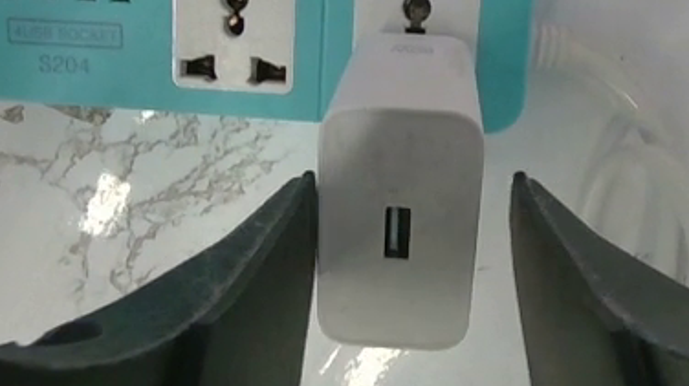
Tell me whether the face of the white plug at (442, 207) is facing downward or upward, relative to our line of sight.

Down

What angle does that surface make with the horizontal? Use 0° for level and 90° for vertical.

2°

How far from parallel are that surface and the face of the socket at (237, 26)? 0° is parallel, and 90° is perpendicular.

2°

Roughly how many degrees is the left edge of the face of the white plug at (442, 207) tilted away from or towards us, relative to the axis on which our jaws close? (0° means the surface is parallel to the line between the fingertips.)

Away by 2°

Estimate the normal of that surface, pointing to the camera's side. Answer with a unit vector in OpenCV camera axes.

x=-0.14, y=0.33, z=-0.93

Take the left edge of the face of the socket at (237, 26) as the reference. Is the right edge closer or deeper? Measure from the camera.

Closer

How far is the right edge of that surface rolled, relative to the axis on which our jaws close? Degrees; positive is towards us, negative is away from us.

3

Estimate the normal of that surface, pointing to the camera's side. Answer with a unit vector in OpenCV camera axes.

x=-0.15, y=0.31, z=-0.94

